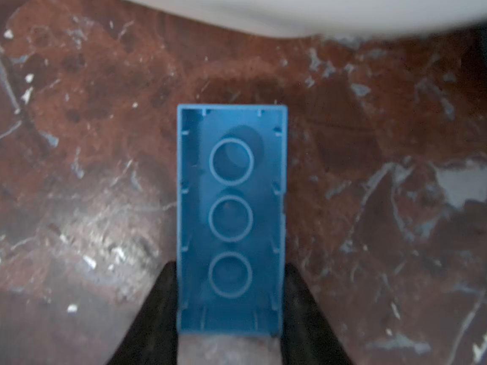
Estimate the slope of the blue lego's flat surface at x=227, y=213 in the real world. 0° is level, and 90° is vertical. 4 degrees.
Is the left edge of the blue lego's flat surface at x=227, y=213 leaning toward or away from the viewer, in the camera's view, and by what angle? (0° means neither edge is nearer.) 5 degrees away from the viewer.
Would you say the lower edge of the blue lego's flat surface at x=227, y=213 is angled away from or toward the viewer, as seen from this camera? Away from the viewer.
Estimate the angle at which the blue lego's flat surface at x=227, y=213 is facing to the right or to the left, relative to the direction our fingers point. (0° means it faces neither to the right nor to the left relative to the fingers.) 6 degrees to the left.
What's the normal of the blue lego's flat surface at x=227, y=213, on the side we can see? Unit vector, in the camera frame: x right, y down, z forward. [-0.03, 0.26, -0.97]
